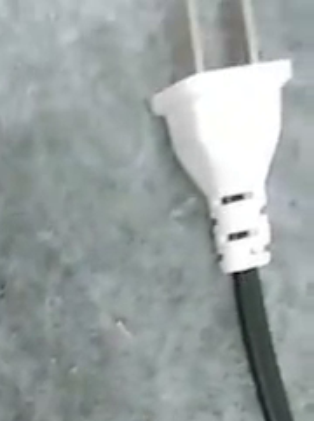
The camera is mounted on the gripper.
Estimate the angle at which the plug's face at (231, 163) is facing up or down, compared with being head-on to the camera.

0 degrees

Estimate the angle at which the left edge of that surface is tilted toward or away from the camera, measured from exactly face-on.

toward the camera by 11 degrees

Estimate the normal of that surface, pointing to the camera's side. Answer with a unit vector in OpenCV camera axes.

[0.12, 0.05, -0.99]

